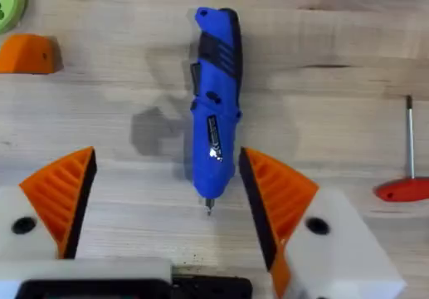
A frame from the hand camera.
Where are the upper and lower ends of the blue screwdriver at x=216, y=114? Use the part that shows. x=223, y=7 and x=209, y=214
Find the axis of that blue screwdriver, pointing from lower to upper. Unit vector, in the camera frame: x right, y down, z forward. (0.07, -0.98, -0.19)
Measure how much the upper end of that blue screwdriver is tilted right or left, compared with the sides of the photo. Right by 4 deg
